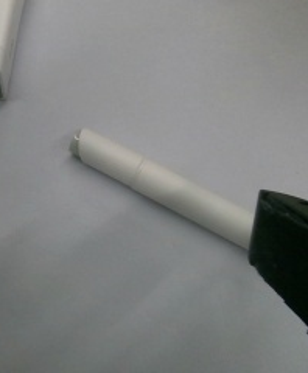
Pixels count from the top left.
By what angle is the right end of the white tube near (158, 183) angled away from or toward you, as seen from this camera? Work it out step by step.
Ends: right (255, 234); left (73, 138)
Axis, left to right (right, down, forward): x=0.87, y=0.48, z=0.09
Result: Away by 6 degrees.
